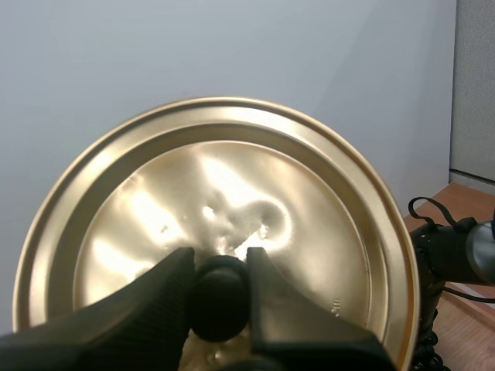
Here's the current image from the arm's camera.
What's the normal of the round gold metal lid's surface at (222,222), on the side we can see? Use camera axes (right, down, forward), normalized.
[0.00, -0.08, -1.00]

